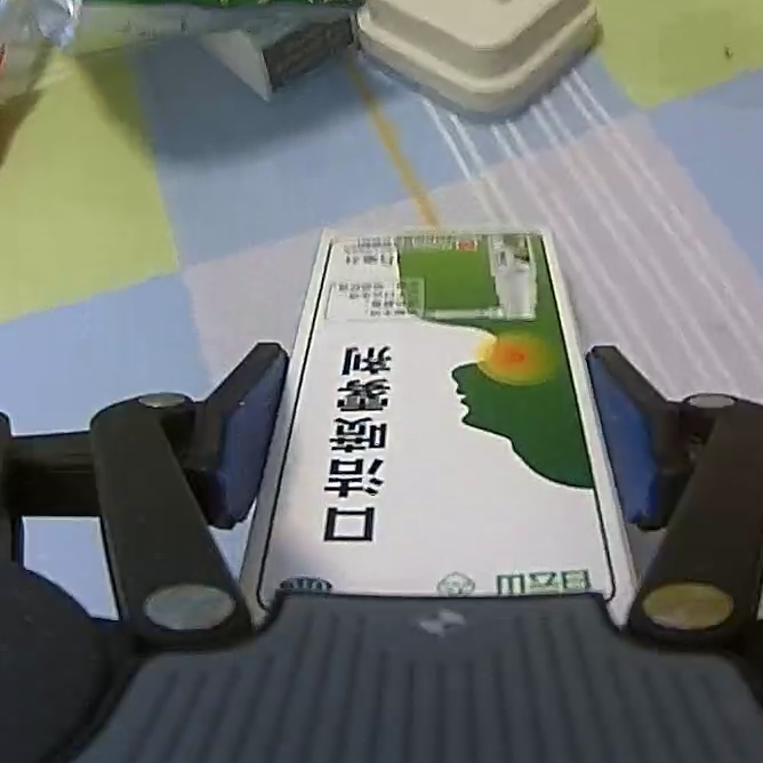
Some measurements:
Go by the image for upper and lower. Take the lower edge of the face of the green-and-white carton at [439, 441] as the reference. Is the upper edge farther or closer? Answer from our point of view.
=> Farther
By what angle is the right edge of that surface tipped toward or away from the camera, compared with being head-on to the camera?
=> 1 deg toward the camera
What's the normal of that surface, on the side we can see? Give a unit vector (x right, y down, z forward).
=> (-0.06, -0.70, -0.71)
